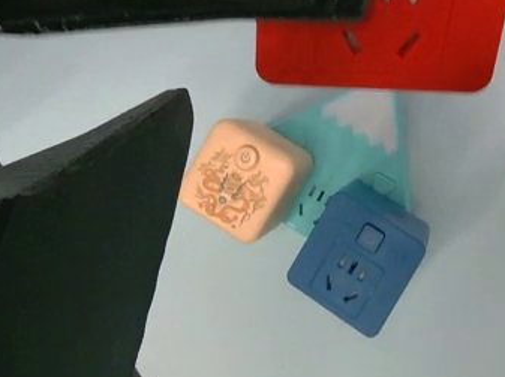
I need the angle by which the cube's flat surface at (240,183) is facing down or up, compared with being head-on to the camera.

Down by 4 degrees.

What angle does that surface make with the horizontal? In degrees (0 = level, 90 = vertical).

7 degrees.

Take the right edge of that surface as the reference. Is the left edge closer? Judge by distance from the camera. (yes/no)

No.

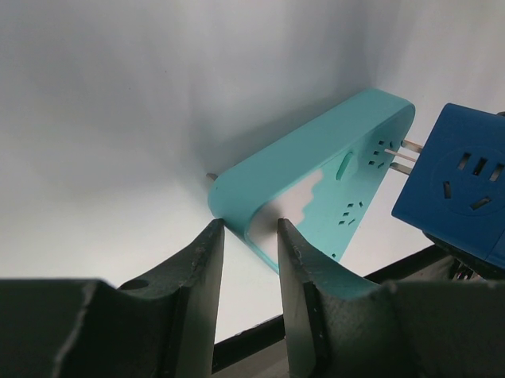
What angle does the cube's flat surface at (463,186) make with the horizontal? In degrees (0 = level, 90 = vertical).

76 degrees.

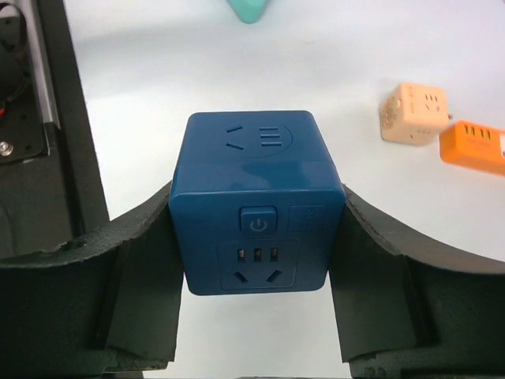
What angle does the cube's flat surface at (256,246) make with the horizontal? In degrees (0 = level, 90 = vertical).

61 degrees.

